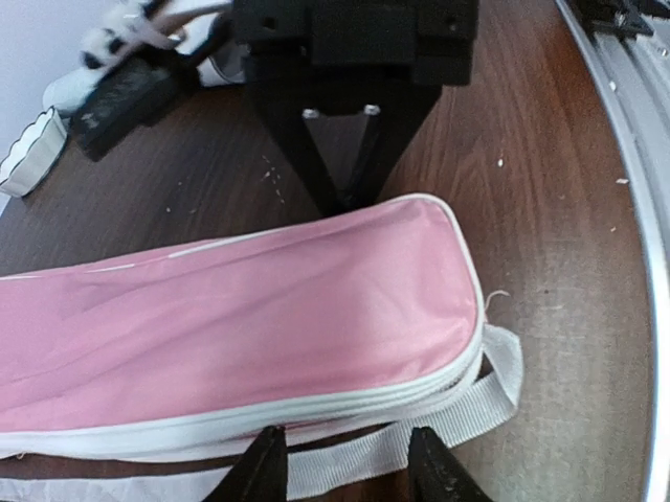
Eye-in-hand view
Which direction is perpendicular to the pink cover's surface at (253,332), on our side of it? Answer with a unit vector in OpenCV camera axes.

x=-0.27, y=-0.50, z=-0.83

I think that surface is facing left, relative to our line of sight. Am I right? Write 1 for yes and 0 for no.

1

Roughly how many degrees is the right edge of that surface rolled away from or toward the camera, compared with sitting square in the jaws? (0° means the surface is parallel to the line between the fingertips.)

14 degrees toward

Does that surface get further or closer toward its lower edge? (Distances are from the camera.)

closer

